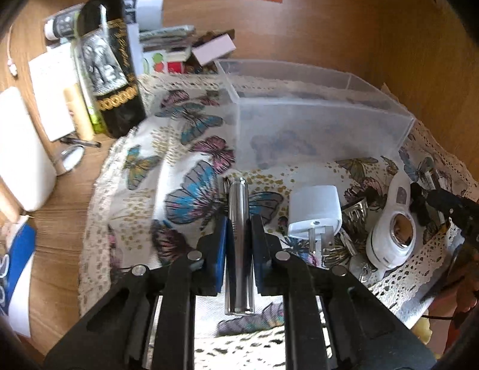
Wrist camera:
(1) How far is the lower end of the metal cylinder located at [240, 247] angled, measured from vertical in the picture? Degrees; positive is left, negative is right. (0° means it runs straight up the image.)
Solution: 0
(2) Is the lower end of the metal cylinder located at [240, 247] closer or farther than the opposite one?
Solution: Closer
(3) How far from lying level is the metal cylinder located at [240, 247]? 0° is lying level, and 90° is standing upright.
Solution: 10 deg
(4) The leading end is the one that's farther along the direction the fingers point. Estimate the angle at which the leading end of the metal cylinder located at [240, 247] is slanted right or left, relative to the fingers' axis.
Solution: 0 deg
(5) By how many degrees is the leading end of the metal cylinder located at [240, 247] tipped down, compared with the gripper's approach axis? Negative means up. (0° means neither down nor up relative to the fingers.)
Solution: -22
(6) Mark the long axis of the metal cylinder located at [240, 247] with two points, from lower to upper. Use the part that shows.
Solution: [240, 315] and [239, 177]
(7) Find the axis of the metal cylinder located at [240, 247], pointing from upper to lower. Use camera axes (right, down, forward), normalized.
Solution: [0.00, 0.65, -0.76]
